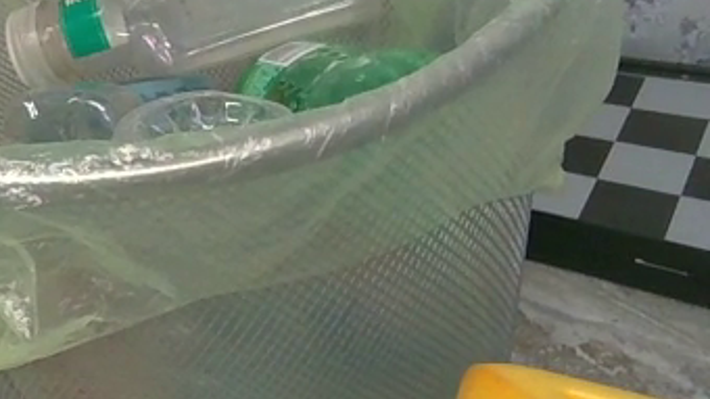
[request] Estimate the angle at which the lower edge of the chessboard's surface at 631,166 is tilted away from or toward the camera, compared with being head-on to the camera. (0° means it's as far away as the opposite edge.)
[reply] Toward by 53 degrees.
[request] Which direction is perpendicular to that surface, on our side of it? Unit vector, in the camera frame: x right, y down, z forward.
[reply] [-0.05, -0.76, -0.64]
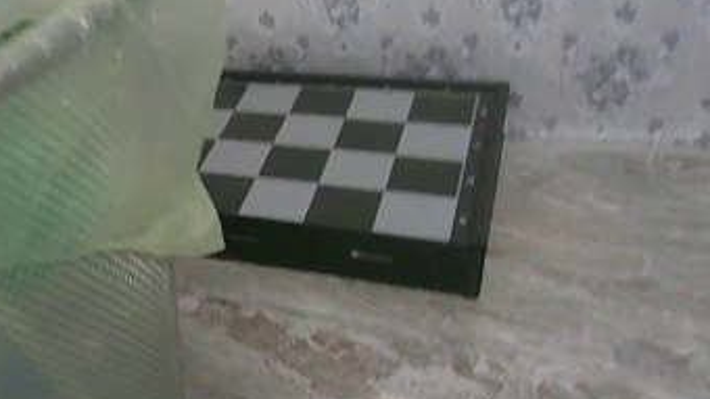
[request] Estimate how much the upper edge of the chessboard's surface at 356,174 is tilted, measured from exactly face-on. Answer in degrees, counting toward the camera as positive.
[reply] -54
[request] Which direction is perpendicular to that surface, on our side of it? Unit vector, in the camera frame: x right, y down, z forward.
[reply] [0.01, -0.79, -0.61]
